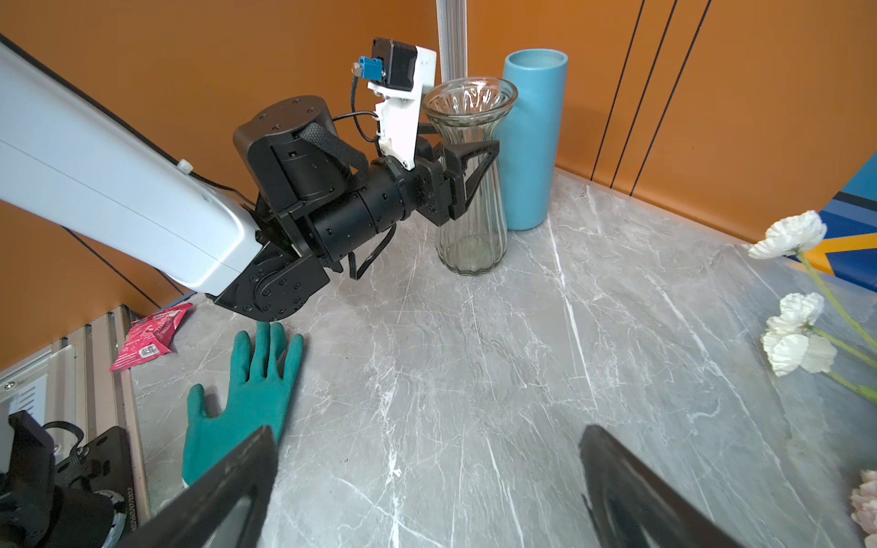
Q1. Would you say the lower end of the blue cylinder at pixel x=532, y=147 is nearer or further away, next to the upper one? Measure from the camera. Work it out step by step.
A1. Ends: lower x=521, y=230; upper x=545, y=48
Axis, upper to lower (right, down, forward): [0.08, 0.70, 0.71]
Result: further away

